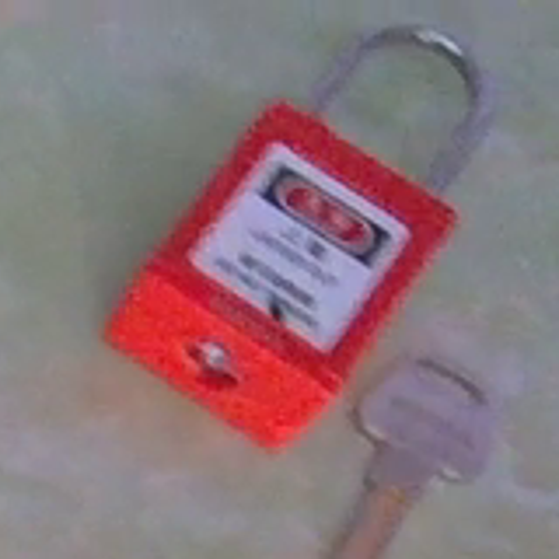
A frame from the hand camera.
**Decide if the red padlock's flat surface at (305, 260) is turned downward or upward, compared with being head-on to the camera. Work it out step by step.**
Normal (right, down, forward): x=0.41, y=-0.53, z=-0.74
Result: up

